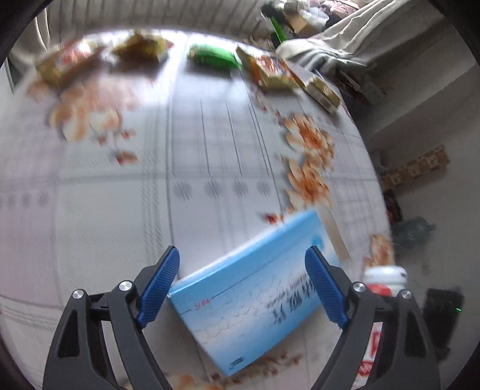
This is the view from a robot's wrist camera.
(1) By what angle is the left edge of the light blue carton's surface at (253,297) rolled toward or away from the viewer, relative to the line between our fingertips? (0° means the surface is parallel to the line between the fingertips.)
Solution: Toward by 23°
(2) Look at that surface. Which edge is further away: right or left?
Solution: Right
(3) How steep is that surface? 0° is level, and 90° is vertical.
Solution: 0°
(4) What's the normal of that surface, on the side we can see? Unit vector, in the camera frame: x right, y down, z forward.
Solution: (0.40, -0.33, -0.85)
